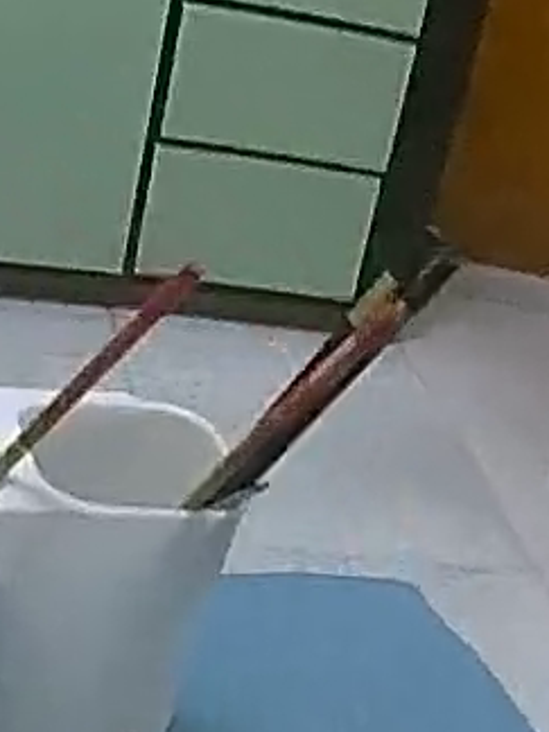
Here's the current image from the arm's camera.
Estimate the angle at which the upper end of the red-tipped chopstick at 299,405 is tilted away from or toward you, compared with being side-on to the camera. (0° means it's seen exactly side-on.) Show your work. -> Ends: upper 403,295; lower 195,515
Axis, lower to upper (right, down, forward): (0.66, -0.72, -0.21)
Result: Toward by 13 deg.
